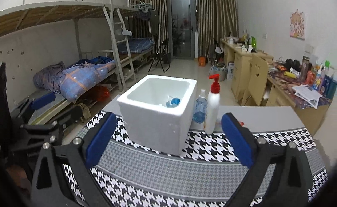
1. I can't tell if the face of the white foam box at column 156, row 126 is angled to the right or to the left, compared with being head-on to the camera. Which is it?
left
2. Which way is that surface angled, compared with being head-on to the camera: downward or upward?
down
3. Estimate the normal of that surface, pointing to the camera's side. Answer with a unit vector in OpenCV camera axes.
[-0.35, 0.54, -0.76]
